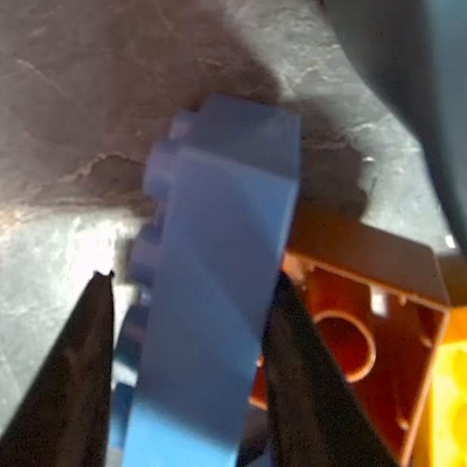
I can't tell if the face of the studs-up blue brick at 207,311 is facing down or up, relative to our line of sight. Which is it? Down.
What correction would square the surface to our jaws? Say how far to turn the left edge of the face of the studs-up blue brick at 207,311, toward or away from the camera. Turn it 6 degrees toward the camera.
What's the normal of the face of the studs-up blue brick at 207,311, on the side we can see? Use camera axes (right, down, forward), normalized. [-0.02, 0.50, -0.86]
